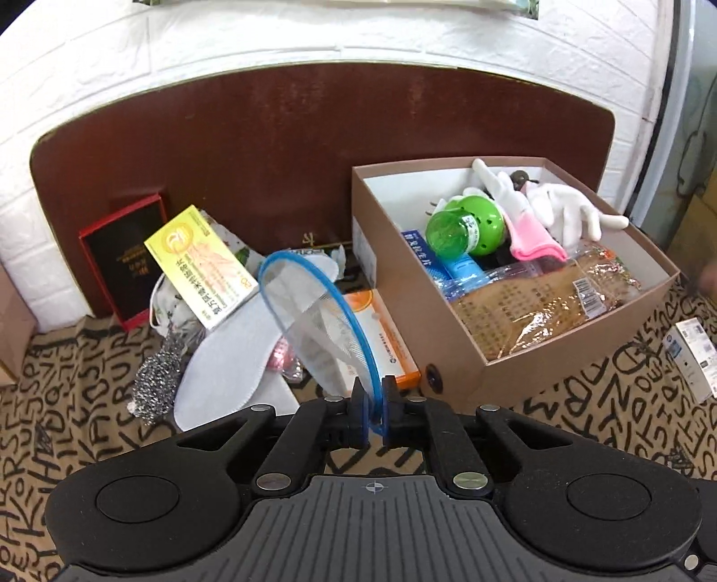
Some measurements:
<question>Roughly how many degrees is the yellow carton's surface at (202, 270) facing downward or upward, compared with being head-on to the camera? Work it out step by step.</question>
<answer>Normal (right, down, forward): (0.28, -0.24, -0.93)
Result: up by 18°</answer>
